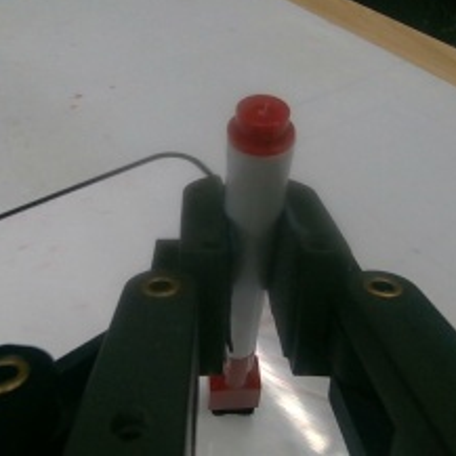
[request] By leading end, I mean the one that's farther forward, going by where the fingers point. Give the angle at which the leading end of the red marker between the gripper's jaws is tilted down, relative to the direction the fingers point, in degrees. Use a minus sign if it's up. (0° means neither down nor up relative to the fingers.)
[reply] 71
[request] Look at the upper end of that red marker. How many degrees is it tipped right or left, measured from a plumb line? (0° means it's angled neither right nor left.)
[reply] 4° left
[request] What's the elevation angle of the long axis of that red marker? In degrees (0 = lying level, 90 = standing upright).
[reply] 82°
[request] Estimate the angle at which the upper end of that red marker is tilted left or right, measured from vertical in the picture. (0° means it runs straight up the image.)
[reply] 5° right
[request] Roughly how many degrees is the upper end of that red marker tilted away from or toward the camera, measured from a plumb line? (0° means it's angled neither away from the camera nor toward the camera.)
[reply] 8° away from the camera
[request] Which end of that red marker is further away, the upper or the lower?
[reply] the lower end
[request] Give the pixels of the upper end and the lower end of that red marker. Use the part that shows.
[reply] <266, 95> and <236, 413>
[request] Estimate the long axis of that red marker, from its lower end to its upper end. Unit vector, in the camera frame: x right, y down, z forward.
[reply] (0.04, -0.77, -0.64)
